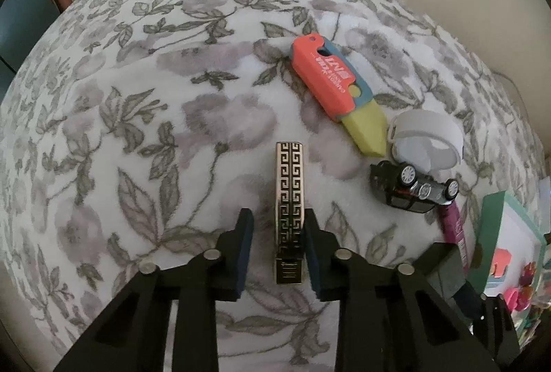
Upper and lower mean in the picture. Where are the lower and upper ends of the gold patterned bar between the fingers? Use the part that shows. 288,284 and 288,142
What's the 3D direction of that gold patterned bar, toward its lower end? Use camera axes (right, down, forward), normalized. x=-0.01, y=0.99, z=-0.12
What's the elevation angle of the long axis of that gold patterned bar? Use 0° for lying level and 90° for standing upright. 2 degrees.
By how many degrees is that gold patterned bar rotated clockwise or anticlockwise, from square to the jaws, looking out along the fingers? 0 degrees.
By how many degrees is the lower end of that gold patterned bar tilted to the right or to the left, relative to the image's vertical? 0 degrees.
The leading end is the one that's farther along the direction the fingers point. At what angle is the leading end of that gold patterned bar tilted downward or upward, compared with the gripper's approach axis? Upward by 61 degrees.
